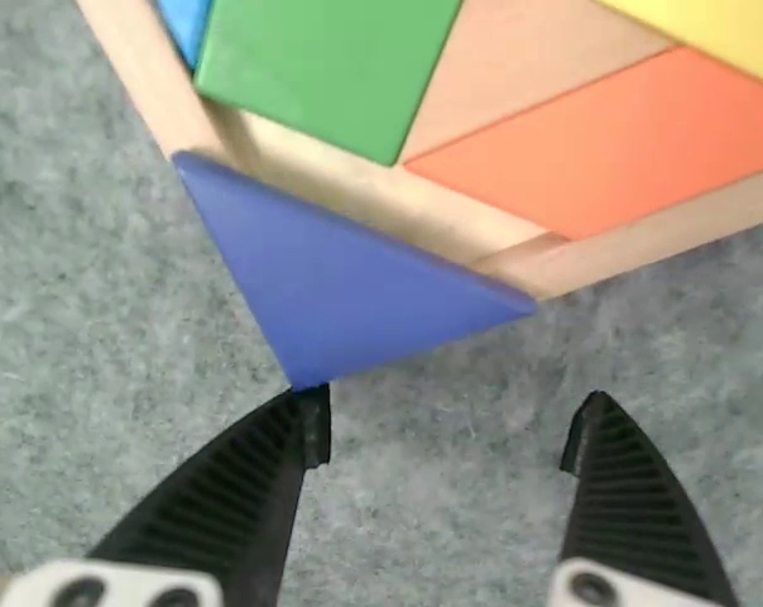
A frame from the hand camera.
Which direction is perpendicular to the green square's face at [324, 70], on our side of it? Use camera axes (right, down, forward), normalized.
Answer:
x=0.02, y=0.44, z=-0.90
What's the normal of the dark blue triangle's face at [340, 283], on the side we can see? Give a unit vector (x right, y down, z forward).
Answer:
x=0.01, y=0.54, z=-0.84
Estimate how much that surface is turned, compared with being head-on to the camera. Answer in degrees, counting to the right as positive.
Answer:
-4
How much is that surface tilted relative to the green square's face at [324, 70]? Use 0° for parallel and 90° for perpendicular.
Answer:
7 degrees
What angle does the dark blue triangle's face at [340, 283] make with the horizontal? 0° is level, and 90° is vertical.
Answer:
8 degrees
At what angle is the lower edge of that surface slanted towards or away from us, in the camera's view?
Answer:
31 degrees away
